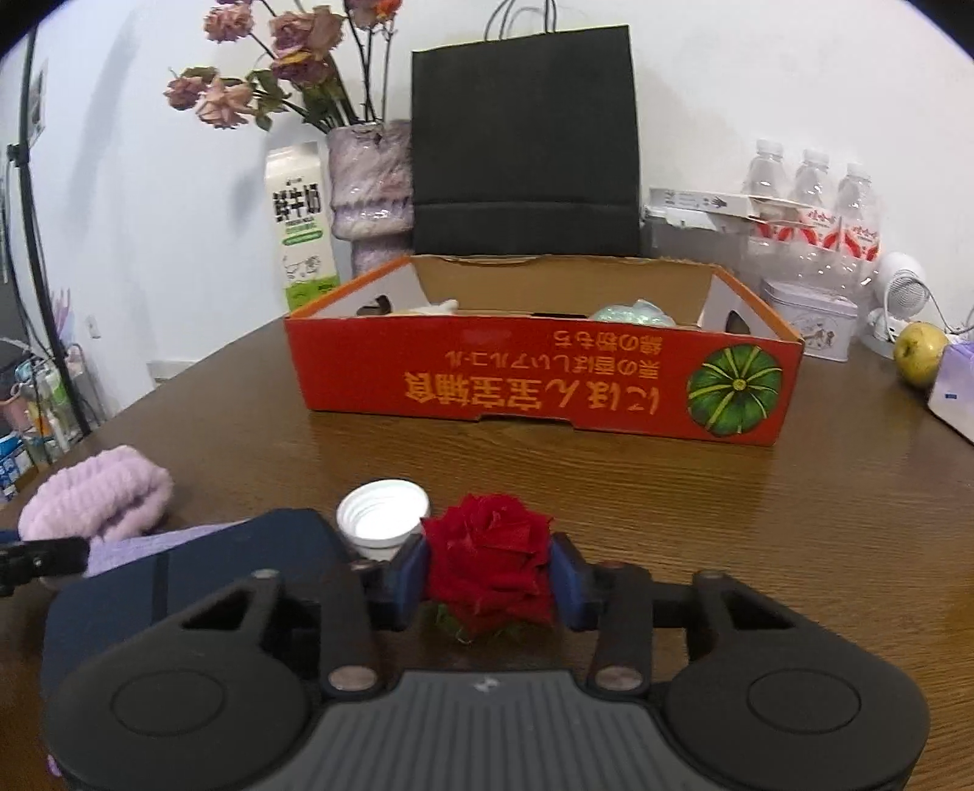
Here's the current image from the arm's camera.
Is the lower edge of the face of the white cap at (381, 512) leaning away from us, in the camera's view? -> No
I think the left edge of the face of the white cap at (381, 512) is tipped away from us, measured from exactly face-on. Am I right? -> Yes
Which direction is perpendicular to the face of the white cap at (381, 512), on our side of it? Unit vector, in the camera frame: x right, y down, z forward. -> x=-0.08, y=-0.86, z=-0.50
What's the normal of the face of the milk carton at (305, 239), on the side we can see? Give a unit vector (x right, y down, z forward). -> x=0.31, y=0.40, z=-0.86
